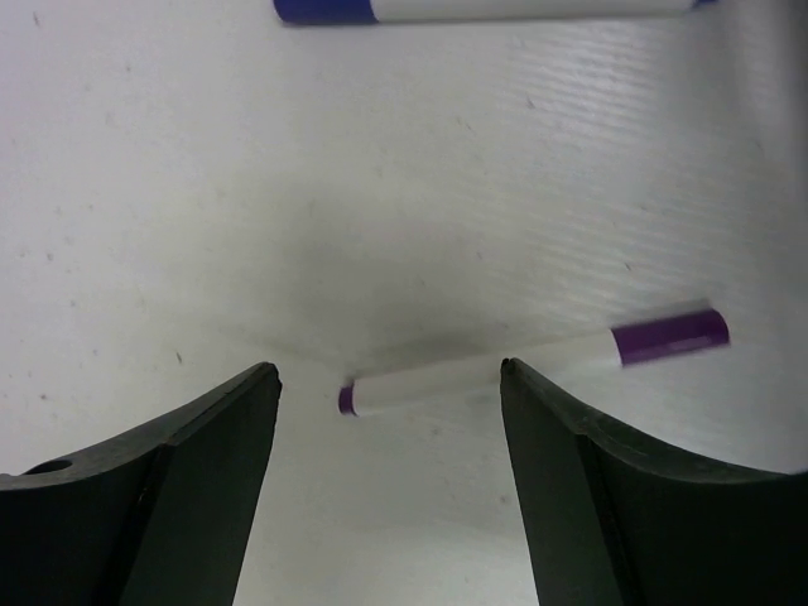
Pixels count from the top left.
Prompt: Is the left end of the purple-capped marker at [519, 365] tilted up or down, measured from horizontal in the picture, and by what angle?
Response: 11° down

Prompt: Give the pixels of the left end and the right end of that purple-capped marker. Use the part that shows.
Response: [337, 400] and [726, 325]

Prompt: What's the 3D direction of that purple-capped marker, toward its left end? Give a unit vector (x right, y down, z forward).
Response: (-0.93, 0.22, 0.29)

